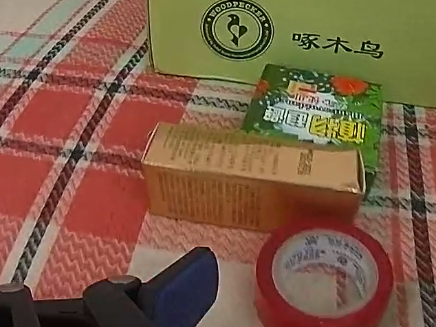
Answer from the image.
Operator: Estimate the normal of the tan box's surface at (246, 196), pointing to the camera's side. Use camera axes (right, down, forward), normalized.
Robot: (-0.21, 0.65, -0.73)
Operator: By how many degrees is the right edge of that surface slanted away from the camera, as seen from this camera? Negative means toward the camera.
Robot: -13
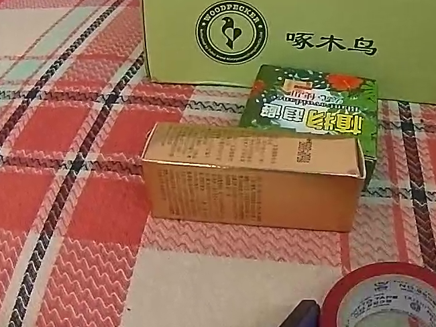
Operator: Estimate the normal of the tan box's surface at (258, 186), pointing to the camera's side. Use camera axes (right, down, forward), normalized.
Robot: (-0.17, 0.63, -0.75)
